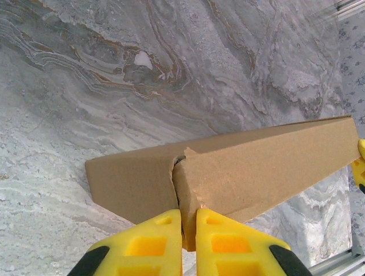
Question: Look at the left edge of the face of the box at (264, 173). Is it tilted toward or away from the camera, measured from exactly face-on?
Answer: Toward

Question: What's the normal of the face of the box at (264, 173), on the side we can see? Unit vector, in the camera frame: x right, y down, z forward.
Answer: (0.57, -0.16, -0.81)

